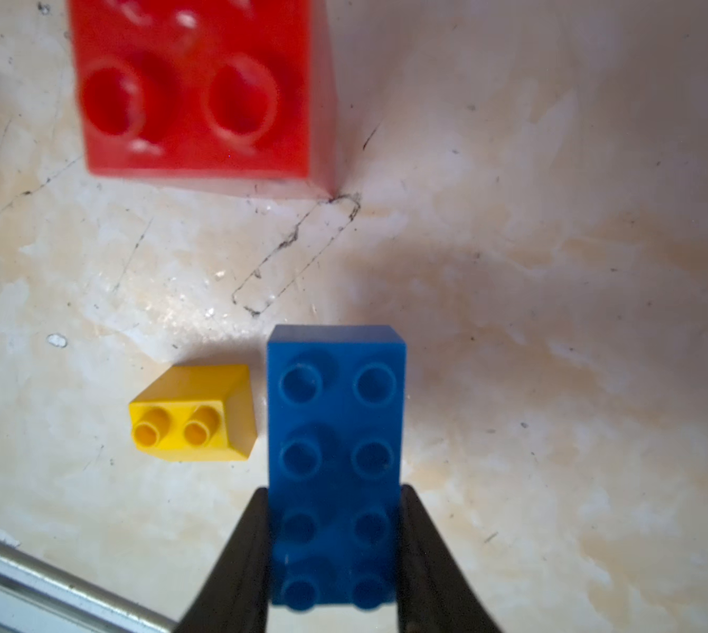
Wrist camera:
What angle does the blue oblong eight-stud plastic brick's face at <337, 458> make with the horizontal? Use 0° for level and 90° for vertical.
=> 10 degrees.
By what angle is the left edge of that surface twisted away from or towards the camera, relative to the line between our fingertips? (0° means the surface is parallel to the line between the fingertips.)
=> 1 degree towards the camera.
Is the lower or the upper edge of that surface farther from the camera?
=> The lower edge.
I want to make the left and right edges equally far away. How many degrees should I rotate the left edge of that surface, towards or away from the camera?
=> Turn it 4 degrees away from the camera.
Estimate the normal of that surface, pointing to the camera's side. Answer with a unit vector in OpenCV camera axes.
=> [0.11, 0.09, -0.99]
